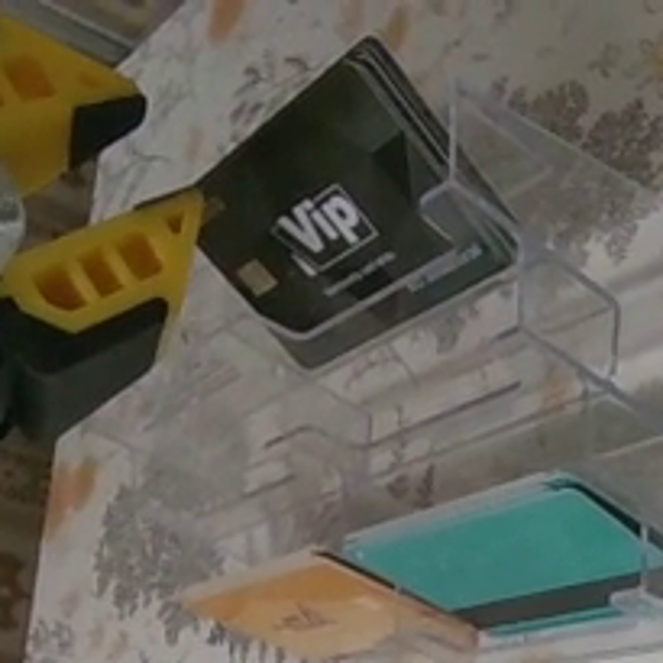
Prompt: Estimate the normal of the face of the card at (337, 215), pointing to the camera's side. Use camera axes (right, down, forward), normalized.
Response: x=-0.40, y=0.67, z=-0.62

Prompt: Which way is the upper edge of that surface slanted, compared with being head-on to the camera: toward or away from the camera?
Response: toward

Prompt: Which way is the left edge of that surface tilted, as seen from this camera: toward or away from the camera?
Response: away

